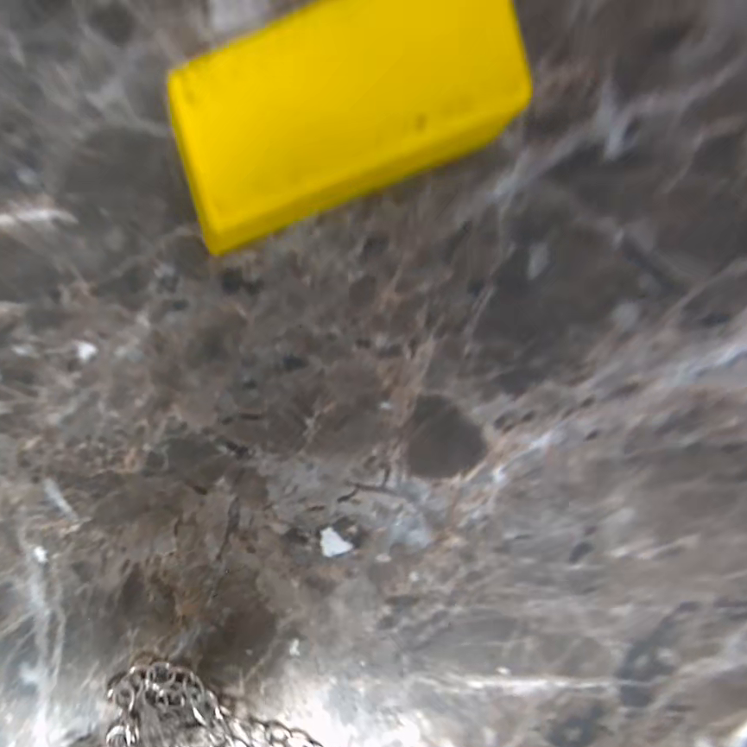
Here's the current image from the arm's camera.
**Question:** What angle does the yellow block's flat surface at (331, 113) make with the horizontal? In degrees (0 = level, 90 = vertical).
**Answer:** 1°

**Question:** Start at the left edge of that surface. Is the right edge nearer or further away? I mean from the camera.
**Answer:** Further away

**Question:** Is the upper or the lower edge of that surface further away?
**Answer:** Upper

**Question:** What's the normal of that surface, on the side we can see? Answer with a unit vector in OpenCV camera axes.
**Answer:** x=0.27, y=-0.10, z=-0.96

